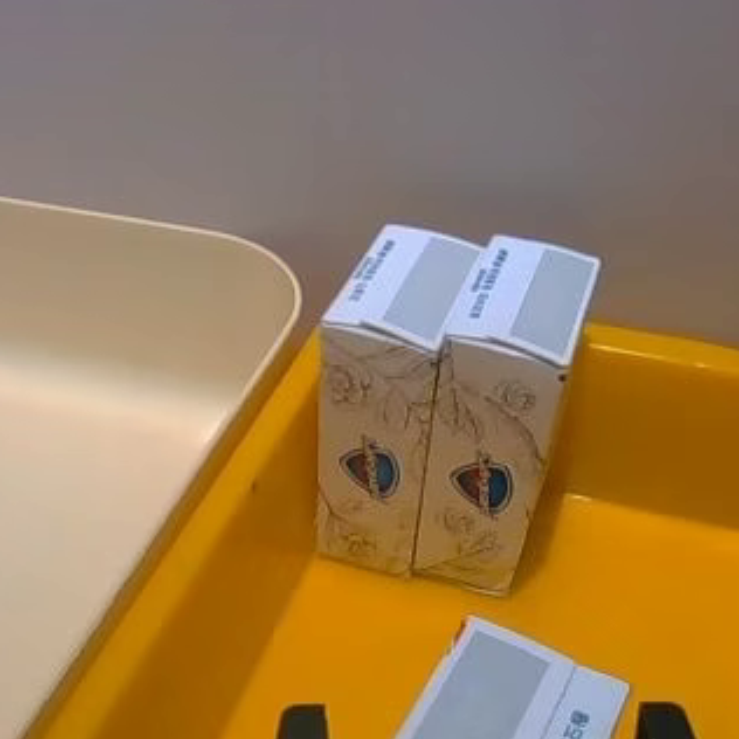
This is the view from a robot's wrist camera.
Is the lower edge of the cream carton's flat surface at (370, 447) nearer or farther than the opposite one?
farther
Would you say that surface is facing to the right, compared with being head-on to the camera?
no
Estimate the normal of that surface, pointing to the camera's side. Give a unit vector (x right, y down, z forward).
x=-0.32, y=0.55, z=-0.77
